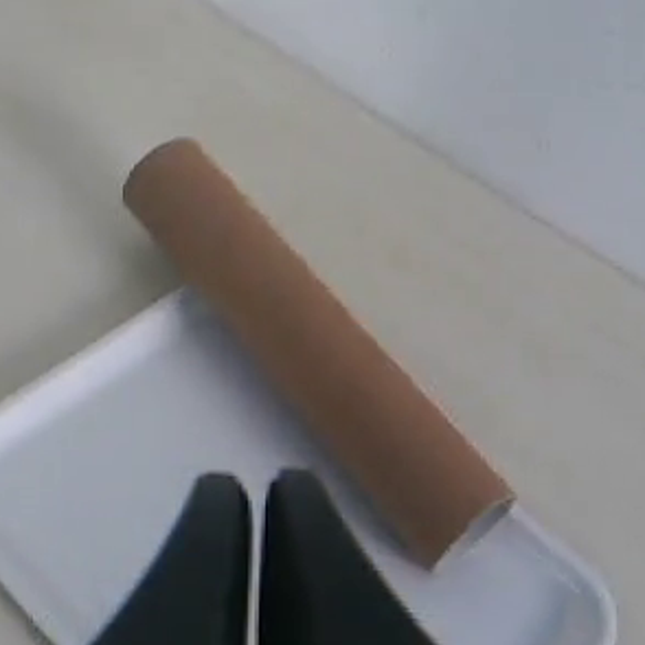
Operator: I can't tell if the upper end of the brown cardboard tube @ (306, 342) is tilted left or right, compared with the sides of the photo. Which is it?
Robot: left
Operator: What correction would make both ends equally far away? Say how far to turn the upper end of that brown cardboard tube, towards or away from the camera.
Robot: turn it towards the camera by 21 deg
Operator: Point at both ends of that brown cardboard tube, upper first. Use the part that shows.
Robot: (148, 154) and (470, 538)
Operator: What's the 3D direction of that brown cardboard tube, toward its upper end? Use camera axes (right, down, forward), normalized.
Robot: (-0.61, -0.71, 0.34)
